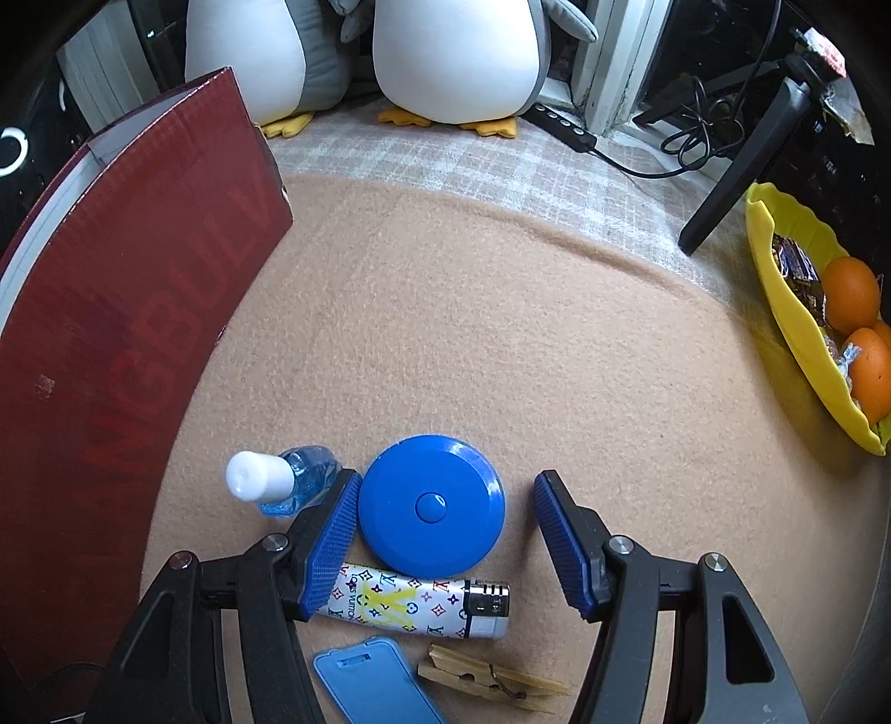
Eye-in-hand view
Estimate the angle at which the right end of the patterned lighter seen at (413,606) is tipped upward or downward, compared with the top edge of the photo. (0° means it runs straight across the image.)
9° down.
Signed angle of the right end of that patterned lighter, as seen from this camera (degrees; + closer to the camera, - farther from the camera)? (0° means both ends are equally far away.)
1
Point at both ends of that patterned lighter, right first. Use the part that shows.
(509,615) and (319,586)
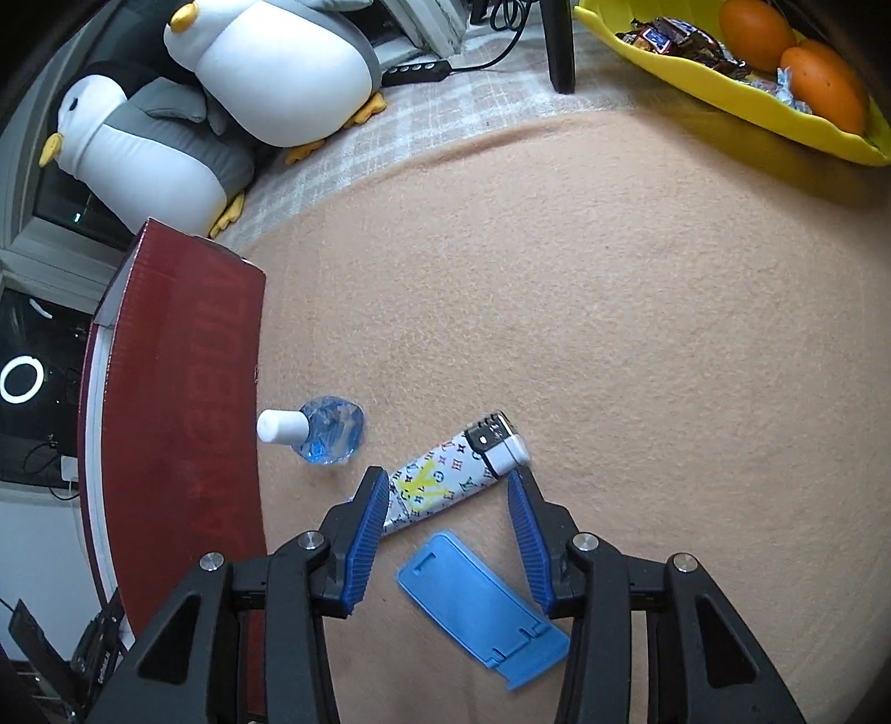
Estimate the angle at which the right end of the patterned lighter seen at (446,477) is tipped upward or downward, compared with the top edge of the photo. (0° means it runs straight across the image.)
32° up.
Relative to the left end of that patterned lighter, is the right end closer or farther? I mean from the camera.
Closer.
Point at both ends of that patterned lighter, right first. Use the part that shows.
(517,431) and (373,520)
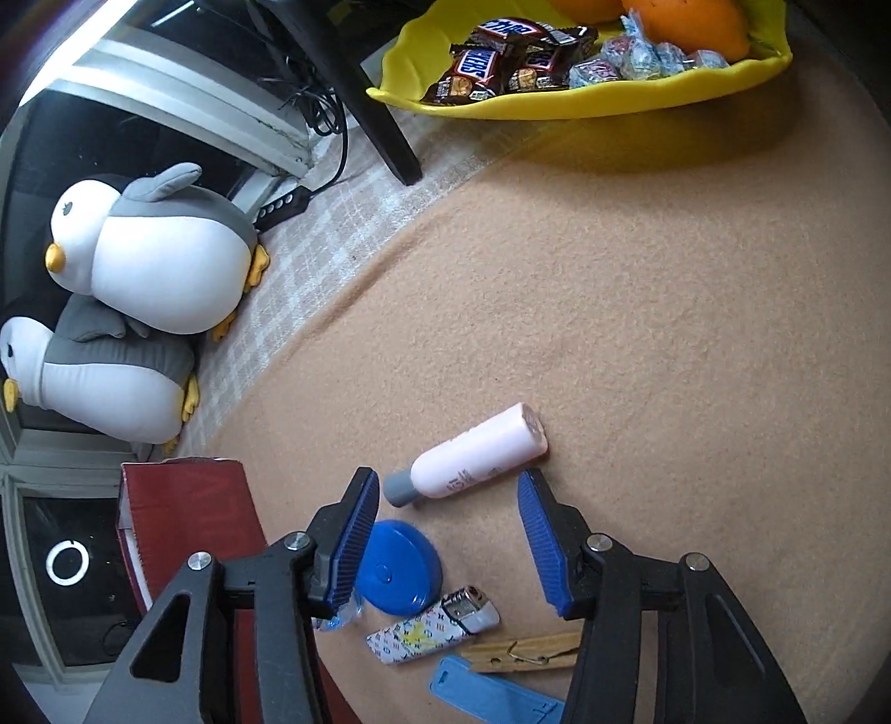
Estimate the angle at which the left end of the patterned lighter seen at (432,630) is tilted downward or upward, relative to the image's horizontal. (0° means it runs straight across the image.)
25° down.
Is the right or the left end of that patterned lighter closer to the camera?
Right.
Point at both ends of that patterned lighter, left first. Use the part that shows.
(372,655) and (490,600)
